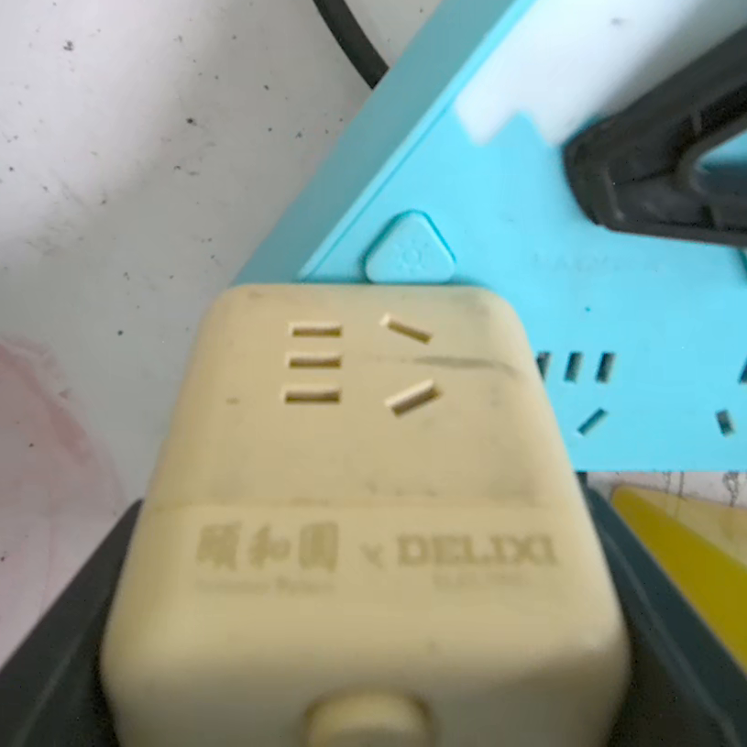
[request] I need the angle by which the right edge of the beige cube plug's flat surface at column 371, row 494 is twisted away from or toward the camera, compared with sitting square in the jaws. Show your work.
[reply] Normal (right, down, forward): (0.03, -0.71, -0.70)
Line between the fingertips: (1.00, -0.01, 0.02)
Result: away from the camera by 1 deg
